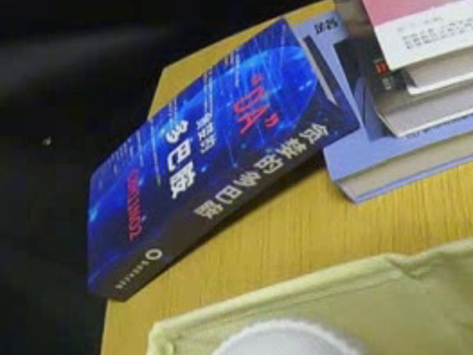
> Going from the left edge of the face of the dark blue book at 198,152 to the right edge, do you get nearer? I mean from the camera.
yes
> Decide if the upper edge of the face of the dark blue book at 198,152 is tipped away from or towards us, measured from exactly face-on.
away from us
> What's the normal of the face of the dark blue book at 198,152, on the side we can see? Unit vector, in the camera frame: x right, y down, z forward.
(-0.71, -0.45, -0.55)
